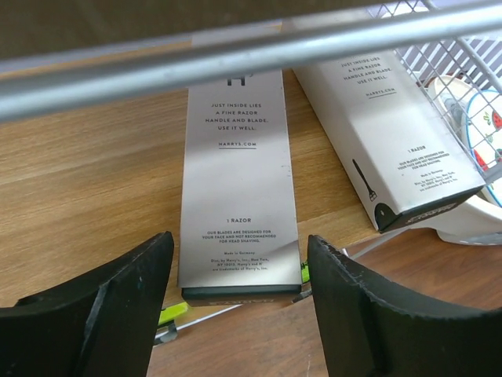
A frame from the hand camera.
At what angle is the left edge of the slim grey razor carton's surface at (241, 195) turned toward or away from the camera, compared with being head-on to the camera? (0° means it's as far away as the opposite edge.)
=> toward the camera by 2 degrees
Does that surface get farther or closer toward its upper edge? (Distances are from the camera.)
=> farther
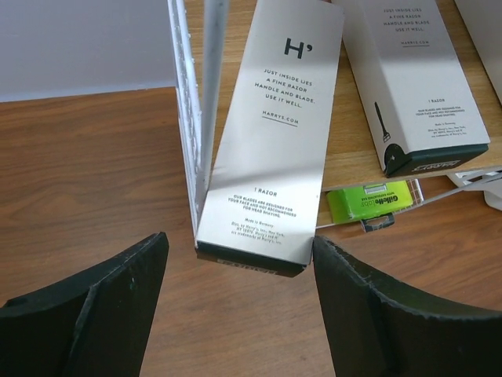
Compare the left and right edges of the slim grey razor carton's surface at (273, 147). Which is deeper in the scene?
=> the right edge
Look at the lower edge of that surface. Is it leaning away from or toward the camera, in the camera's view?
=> toward the camera
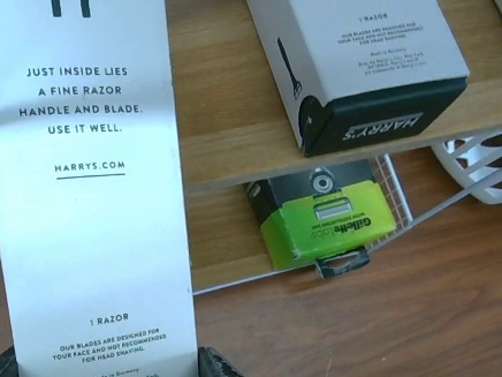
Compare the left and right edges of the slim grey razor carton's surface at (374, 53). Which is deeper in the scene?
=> the right edge
